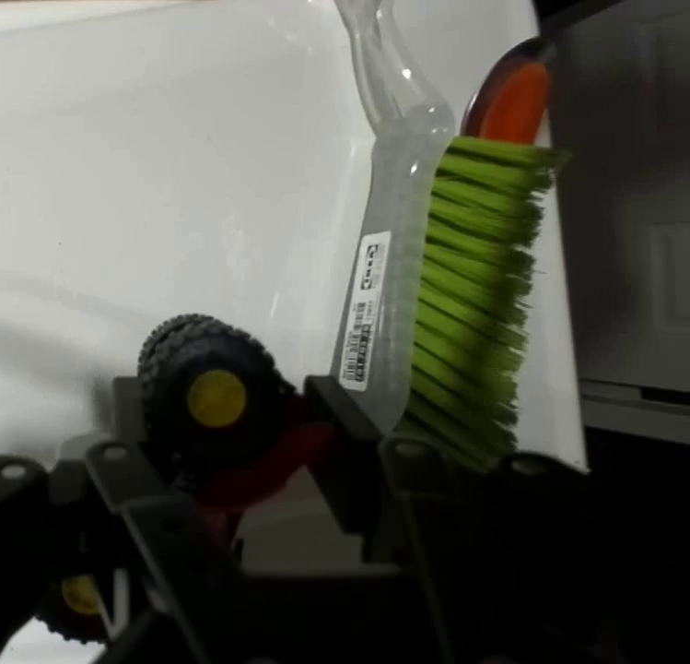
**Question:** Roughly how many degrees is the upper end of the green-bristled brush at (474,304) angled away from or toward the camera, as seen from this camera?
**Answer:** away from the camera by 5 degrees

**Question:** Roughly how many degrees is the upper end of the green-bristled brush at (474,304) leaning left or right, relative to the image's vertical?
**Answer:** right by 5 degrees

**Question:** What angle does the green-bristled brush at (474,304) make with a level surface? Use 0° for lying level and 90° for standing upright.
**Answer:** 1 degree

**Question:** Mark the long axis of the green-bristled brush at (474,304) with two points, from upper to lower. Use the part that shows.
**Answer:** (489,135) and (460,466)

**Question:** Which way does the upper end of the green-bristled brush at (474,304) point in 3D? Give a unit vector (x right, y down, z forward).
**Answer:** (0.08, -1.00, 0.04)

